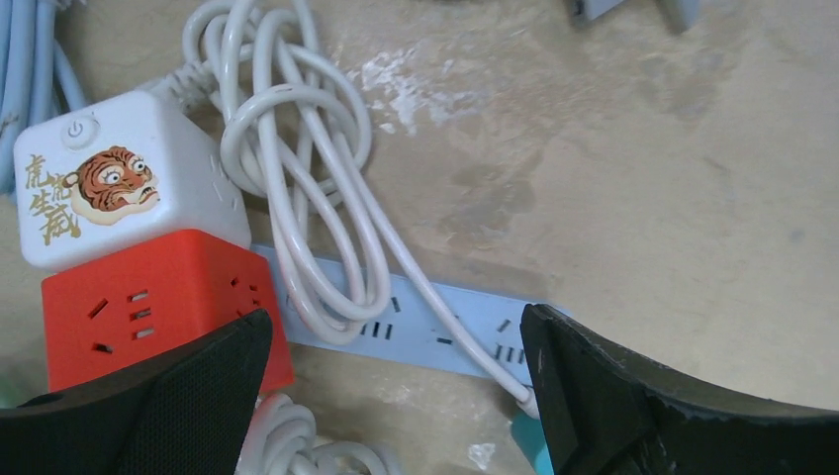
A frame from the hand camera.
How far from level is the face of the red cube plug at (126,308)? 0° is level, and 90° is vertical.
21 degrees

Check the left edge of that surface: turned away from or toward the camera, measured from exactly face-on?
away

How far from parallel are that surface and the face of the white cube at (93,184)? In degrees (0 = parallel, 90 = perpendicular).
1 degree

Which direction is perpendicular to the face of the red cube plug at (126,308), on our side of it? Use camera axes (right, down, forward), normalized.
x=-0.11, y=-0.22, z=-0.97

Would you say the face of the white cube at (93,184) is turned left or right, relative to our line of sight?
left

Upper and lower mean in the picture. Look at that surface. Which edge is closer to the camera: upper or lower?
lower

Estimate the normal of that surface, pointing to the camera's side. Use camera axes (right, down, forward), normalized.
x=-0.10, y=-0.23, z=-0.97

